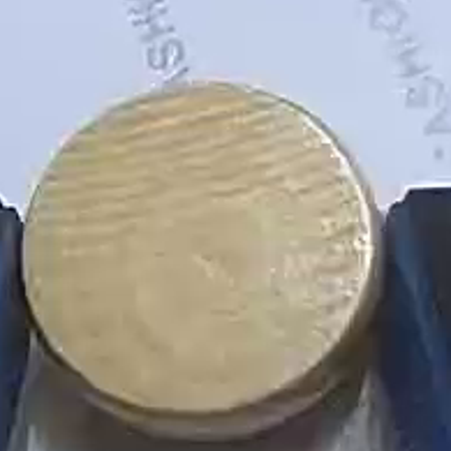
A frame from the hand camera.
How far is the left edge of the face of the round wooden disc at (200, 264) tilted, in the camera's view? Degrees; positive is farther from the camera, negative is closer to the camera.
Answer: 7
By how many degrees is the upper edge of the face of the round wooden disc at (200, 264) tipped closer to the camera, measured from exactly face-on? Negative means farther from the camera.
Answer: -18
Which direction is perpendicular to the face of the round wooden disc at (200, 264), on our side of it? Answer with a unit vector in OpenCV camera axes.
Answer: x=-0.10, y=-0.33, z=-0.94
